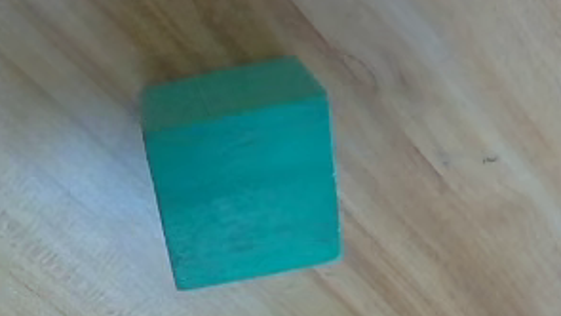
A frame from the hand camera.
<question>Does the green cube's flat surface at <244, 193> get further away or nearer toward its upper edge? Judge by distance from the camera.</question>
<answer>nearer</answer>
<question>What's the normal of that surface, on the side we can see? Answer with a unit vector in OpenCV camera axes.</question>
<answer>x=0.16, y=0.36, z=-0.92</answer>
